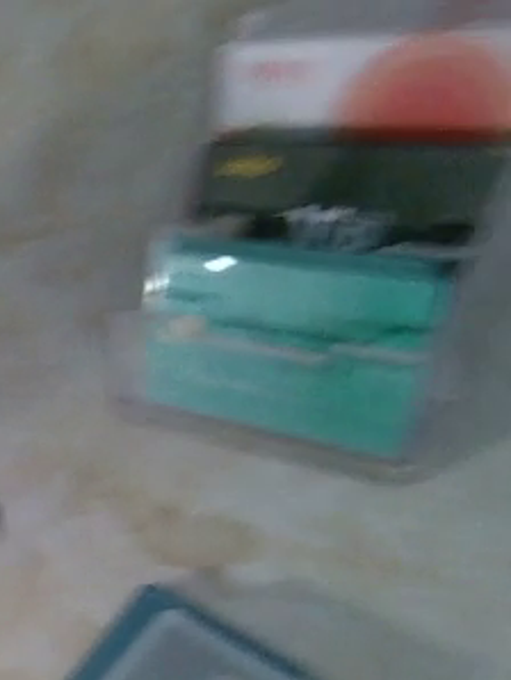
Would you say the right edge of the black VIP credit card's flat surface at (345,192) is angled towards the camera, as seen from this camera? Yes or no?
yes
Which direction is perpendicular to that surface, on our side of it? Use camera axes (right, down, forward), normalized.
(-0.37, 0.06, -0.93)
